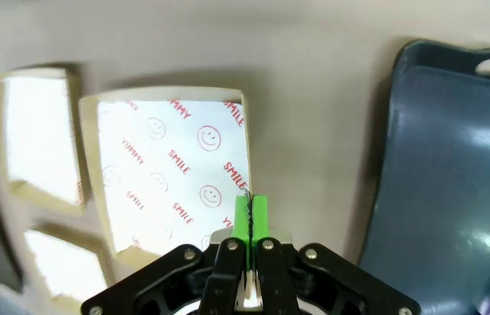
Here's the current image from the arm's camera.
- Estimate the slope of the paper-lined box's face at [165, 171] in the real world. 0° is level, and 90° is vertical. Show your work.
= Normal (right, down, forward): [-0.32, 0.31, -0.89]
Up: [-0.10, 0.30, -0.95]
Result: 14°
